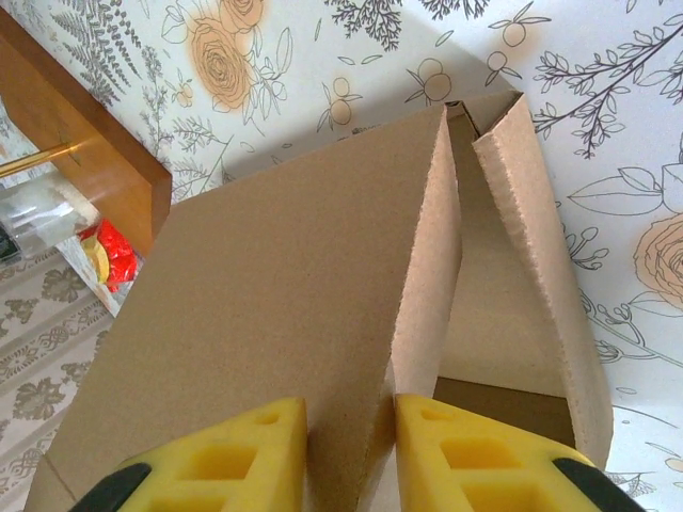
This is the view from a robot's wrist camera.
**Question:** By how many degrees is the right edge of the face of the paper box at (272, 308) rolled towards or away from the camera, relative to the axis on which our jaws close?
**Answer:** 39 deg towards the camera.

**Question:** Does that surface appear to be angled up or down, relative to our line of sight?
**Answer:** Up.

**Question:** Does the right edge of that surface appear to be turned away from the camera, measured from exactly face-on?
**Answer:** No.

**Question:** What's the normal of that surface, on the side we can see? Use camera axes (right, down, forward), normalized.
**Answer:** (-0.64, -0.43, -0.63)

